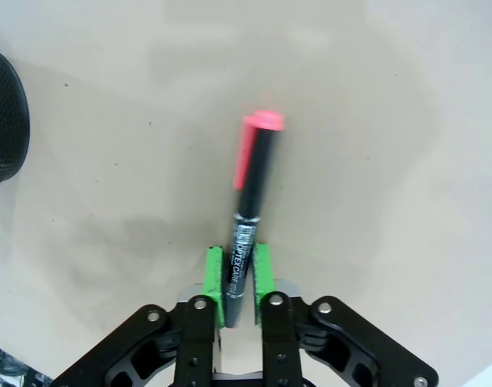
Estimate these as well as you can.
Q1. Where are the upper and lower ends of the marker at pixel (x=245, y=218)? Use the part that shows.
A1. (x=261, y=109) and (x=228, y=327)

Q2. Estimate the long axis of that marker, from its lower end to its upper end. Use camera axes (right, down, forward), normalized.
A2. [0.13, -0.88, -0.45]

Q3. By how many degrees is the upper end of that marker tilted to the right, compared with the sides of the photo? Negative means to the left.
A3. 9

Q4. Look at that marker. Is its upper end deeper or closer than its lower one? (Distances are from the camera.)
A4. Closer.

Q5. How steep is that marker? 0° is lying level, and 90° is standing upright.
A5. 1 deg.

